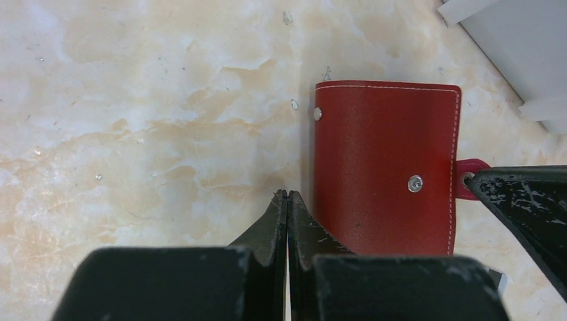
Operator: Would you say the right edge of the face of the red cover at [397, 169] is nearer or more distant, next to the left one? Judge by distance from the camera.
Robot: more distant
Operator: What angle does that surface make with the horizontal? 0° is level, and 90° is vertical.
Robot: 7 degrees
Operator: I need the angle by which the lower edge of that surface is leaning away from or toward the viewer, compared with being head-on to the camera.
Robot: away from the viewer by 7 degrees
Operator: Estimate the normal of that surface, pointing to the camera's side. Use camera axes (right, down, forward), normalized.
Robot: [0.15, 0.08, -0.99]
